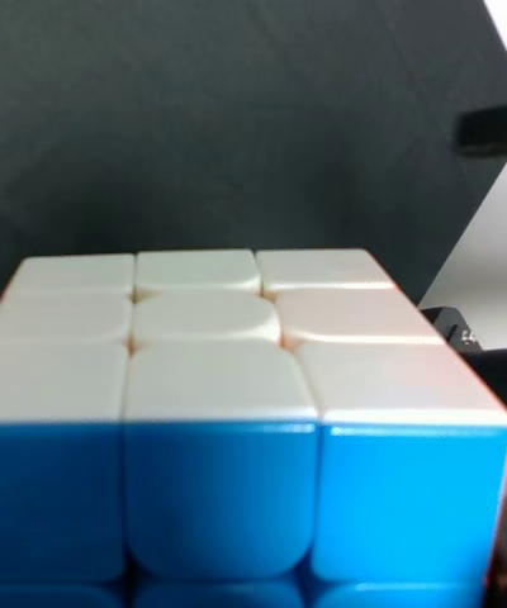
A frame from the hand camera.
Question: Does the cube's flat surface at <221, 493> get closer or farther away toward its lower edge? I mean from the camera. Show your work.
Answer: Normal (right, down, forward): x=0.08, y=0.34, z=-0.94
Result: farther away

